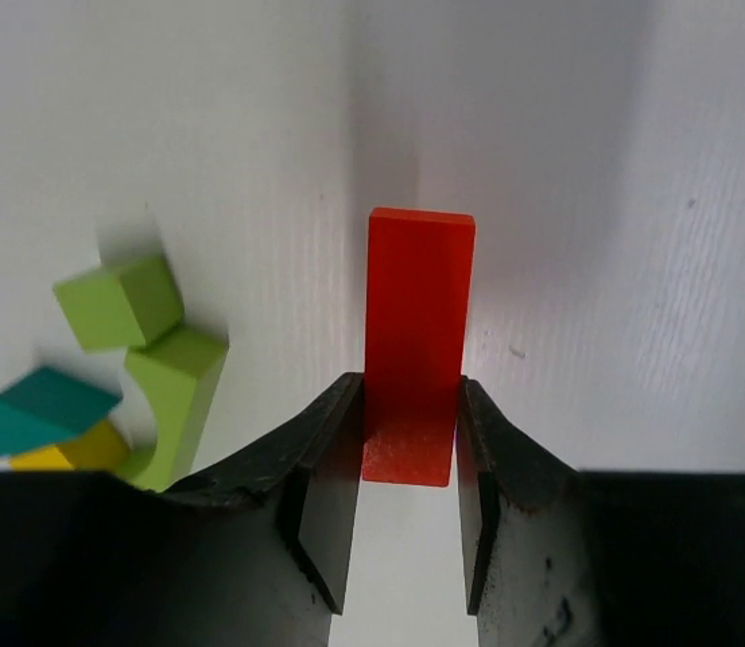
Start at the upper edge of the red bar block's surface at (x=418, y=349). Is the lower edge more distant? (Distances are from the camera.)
yes
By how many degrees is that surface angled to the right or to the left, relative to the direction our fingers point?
to the left by 4 degrees
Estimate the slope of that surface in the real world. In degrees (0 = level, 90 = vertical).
4 degrees
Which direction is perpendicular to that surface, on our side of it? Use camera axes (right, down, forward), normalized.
x=-0.17, y=0.34, z=-0.93
